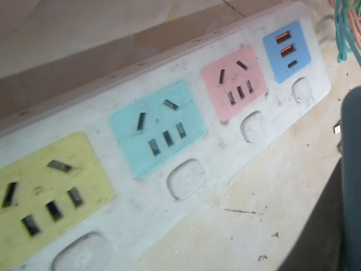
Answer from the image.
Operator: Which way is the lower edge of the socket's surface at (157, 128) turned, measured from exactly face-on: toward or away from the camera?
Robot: Away
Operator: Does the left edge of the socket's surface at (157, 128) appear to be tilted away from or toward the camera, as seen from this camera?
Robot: Toward
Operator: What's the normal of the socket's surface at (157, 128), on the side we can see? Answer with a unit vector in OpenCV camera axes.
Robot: x=0.39, y=0.16, z=-0.91
